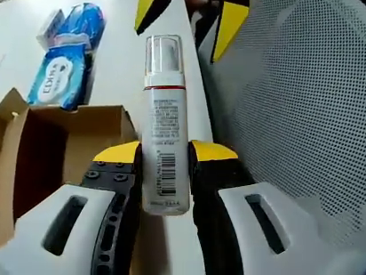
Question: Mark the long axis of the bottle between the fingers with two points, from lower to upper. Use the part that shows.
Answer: <168, 215> and <164, 35>

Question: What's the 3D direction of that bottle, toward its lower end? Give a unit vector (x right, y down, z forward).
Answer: x=0.04, y=1.00, z=-0.04

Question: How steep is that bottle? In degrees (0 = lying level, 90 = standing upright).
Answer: 16°

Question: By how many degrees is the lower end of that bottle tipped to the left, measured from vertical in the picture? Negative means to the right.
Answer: -1

